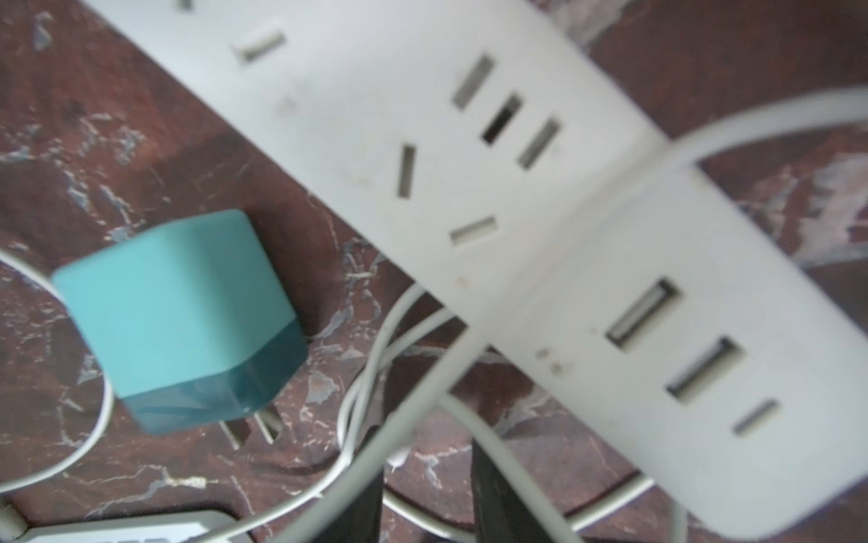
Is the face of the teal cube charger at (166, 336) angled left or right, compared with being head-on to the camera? Left
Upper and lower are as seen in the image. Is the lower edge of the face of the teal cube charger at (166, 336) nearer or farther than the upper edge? Farther
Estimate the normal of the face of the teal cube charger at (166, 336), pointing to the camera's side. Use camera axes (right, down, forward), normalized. x=-0.11, y=0.30, z=-0.95
